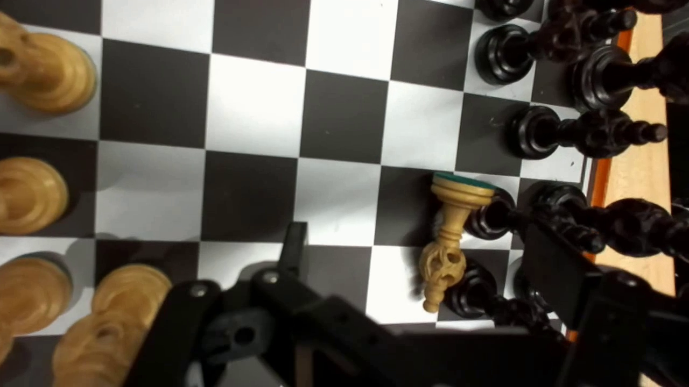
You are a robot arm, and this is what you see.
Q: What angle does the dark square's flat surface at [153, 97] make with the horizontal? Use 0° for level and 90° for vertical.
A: 0°
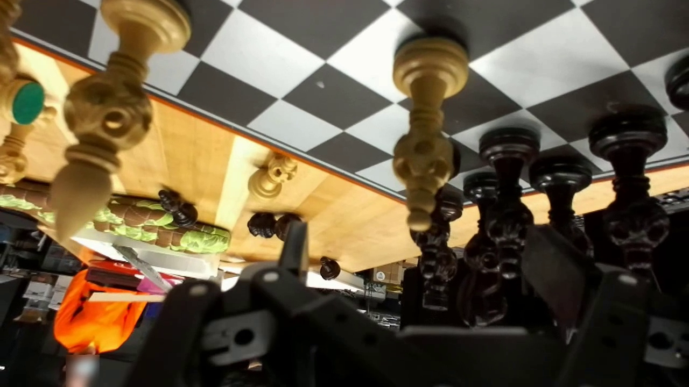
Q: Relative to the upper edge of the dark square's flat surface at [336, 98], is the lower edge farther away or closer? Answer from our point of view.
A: Farther away
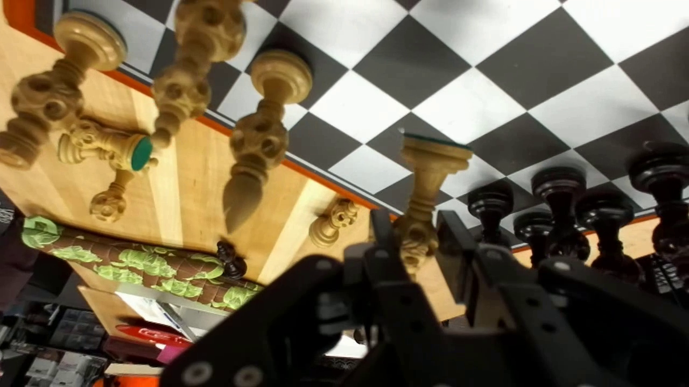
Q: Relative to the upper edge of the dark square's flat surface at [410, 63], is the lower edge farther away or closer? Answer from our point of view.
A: Farther away
